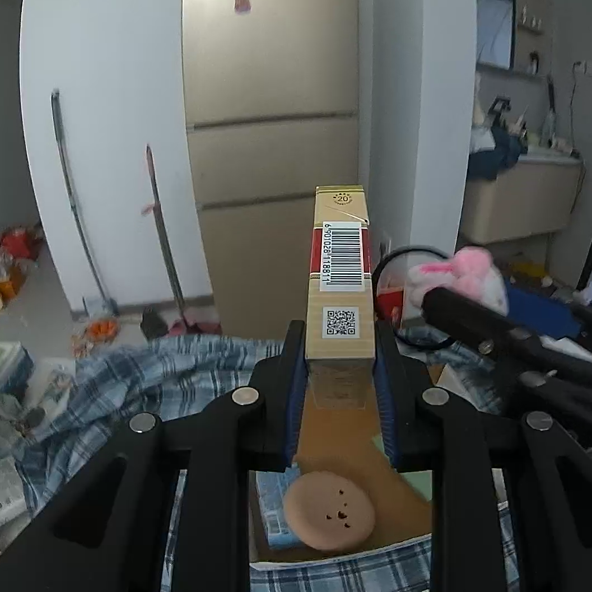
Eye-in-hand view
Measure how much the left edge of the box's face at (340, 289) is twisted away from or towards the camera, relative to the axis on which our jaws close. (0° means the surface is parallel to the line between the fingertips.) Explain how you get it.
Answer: Normal (right, down, forward): [-0.10, -0.54, -0.83]
Line between the fingertips: [0.99, 0.01, -0.11]
Result: away by 1 degree
